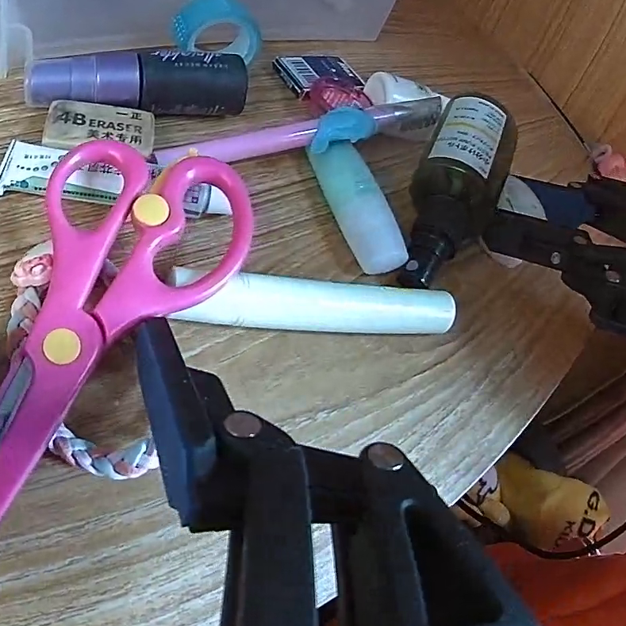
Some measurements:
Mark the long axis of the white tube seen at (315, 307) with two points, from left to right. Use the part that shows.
(173, 296) and (455, 313)
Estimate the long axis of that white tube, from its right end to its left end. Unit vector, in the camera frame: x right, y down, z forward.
x=-0.88, y=-0.07, z=-0.48
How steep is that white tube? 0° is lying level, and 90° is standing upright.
0°
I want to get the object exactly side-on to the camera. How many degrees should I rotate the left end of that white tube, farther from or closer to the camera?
Turn it 32° farther from the camera
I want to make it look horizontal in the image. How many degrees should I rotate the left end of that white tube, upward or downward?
Turn it 3° down
